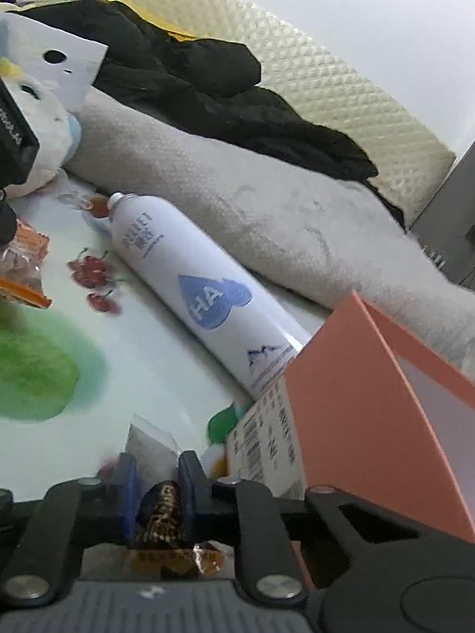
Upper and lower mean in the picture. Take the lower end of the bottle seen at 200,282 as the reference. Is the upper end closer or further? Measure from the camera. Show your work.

Ends: upper 112,195; lower 285,373
Axis, lower to upper (right, down, forward): (-0.66, -0.70, 0.27)
Result: Further

